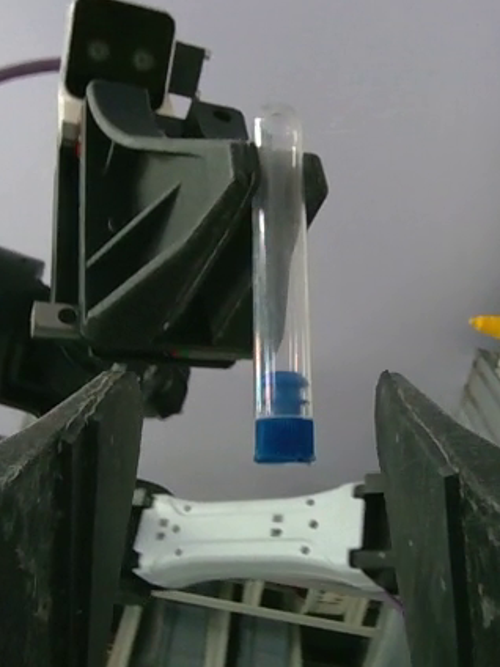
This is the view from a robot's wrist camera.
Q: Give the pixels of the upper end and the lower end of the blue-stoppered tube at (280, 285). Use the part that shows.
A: (278, 105) and (283, 462)
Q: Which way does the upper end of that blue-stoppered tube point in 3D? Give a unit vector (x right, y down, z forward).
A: [0.00, -0.96, 0.27]
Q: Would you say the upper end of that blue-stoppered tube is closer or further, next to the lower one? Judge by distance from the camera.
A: Further
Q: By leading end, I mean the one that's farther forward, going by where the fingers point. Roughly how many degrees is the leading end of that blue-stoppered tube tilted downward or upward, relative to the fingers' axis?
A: Up by 22 degrees
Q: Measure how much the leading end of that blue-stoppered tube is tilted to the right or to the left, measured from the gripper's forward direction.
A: Left by 1 degree
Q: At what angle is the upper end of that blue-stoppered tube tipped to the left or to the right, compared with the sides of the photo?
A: Left by 1 degree
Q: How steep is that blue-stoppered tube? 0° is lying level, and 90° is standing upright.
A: 11 degrees
